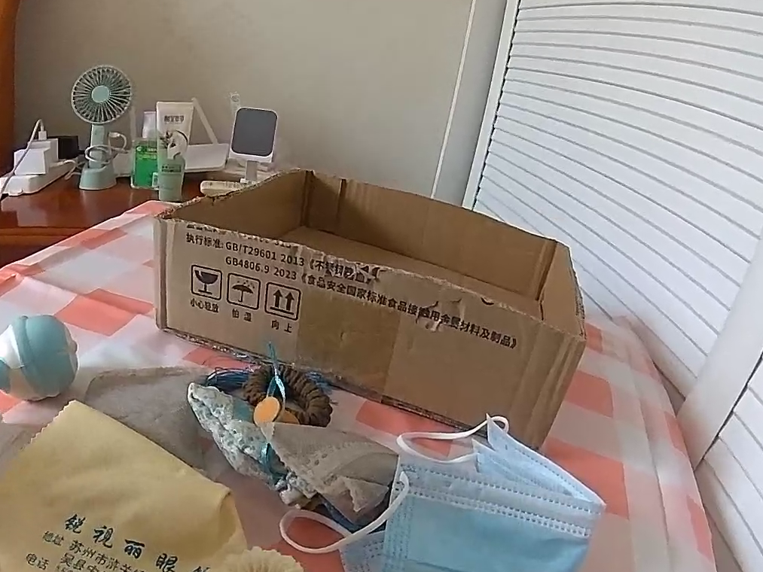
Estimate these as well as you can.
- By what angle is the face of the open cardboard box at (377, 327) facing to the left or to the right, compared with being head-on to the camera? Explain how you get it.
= Normal (right, down, forward): (-0.24, 0.32, -0.92)
Result: 15 deg left
